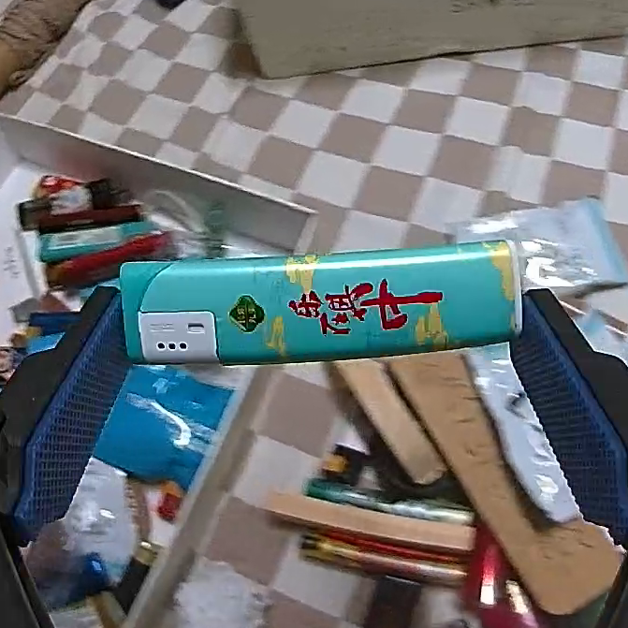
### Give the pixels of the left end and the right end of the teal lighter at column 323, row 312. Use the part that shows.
column 121, row 323 and column 523, row 288

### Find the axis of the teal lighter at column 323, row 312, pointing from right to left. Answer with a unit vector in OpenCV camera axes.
[-0.99, 0.09, 0.07]

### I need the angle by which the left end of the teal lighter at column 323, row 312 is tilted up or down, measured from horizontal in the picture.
5° down

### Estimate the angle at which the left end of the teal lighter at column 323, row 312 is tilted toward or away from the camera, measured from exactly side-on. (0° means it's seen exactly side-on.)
3° away

